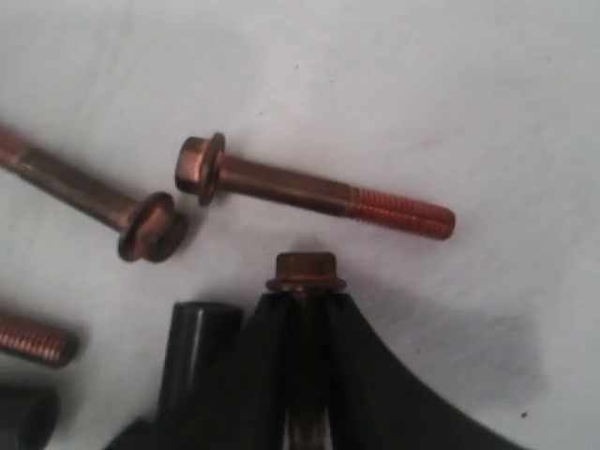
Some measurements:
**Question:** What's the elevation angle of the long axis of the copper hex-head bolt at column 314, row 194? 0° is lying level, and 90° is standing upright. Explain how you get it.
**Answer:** Ends: right column 455, row 225; left column 177, row 163
Axis, left to right (right, down, forward): (0.97, 0.21, 0.12)
Up: (0.03, -0.07, -1.00)
Result: 6 degrees

